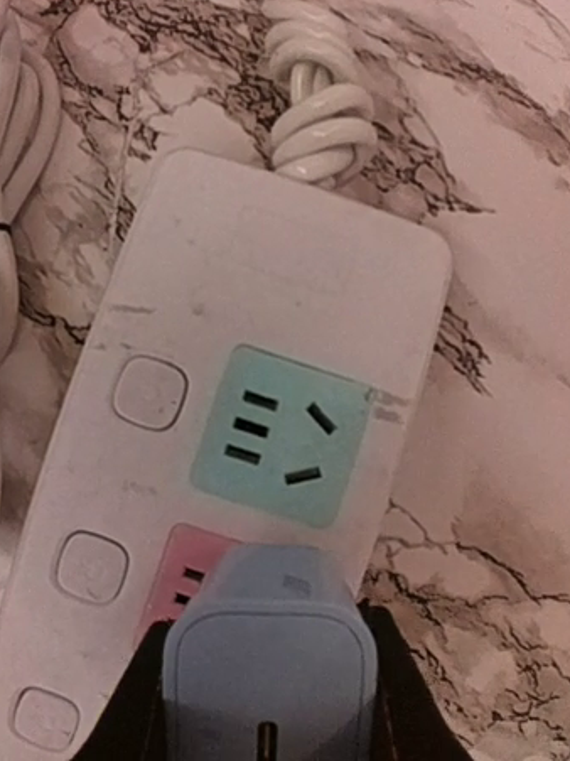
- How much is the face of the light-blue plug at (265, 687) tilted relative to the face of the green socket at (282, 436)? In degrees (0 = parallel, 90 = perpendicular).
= 6°.
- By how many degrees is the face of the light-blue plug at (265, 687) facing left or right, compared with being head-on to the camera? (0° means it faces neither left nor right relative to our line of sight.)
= 2° left.
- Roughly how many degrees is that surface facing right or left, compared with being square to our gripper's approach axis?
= 4° left.
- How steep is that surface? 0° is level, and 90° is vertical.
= 7°.
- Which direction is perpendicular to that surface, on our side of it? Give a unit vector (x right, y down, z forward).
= [0.01, -0.13, -0.99]
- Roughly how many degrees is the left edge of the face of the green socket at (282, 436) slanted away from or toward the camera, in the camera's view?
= 6° toward.
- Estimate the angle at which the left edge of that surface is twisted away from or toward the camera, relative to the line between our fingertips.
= 3° toward.
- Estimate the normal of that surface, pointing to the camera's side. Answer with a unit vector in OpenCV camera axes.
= [0.11, -0.10, -0.99]
